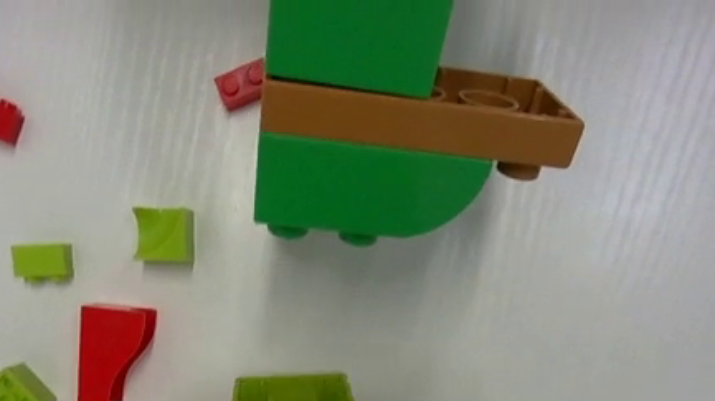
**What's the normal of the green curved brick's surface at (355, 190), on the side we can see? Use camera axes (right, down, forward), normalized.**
x=0.08, y=0.38, z=-0.92

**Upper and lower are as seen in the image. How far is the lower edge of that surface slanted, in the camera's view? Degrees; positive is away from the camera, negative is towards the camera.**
21

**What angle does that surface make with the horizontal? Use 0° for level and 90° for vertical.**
28 degrees

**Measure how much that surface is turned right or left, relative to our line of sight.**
5 degrees right

